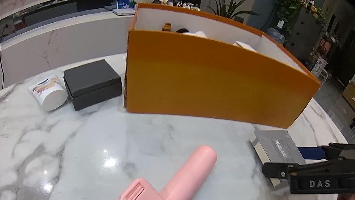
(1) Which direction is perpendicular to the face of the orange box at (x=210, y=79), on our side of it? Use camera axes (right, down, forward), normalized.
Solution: (0.14, 0.61, -0.78)
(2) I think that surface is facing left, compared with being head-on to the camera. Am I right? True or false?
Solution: False
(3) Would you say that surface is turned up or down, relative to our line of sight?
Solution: Down
